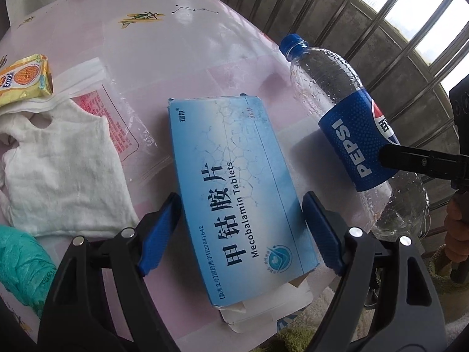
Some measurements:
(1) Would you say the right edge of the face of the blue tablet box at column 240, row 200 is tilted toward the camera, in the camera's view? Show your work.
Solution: Normal (right, down, forward): (0.25, -0.29, -0.92)
Result: No.
